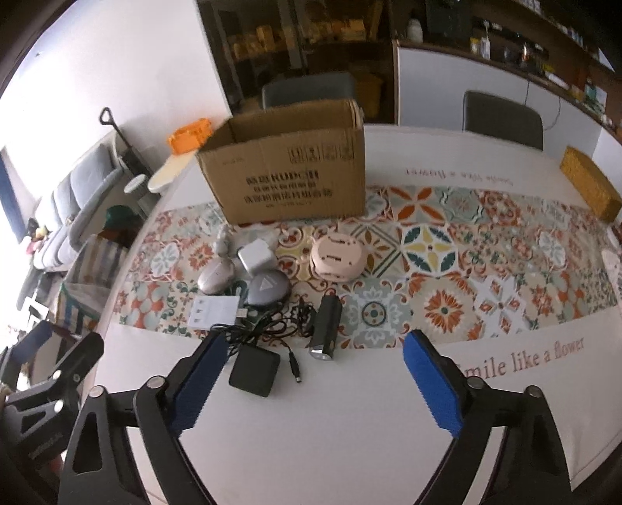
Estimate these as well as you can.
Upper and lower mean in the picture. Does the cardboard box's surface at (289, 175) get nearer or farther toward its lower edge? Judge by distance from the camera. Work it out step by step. Normal (right, down, forward): [-0.10, 0.80, -0.60]
Result: Farther
